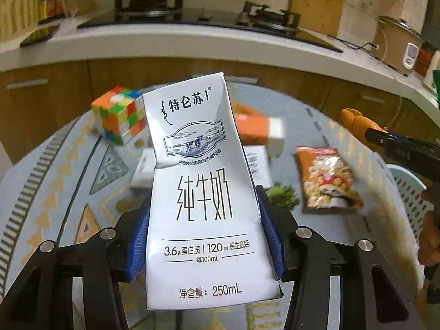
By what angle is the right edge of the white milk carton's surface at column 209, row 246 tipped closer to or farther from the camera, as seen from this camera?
2° closer
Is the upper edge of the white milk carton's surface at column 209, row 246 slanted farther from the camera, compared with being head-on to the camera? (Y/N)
Y
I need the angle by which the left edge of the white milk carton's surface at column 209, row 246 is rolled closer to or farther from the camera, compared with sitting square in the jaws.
3° farther
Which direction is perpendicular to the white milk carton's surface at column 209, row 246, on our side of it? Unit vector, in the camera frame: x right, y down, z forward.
(-0.01, -0.69, -0.73)
